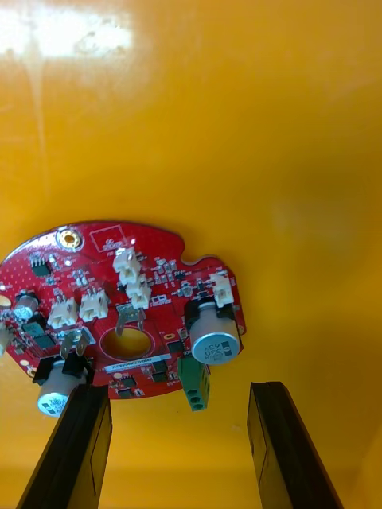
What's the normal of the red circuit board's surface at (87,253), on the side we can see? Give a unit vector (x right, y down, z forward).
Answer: [0.07, 0.50, -0.86]
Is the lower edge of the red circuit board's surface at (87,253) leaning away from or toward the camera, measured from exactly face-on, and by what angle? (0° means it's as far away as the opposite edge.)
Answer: Away by 30°
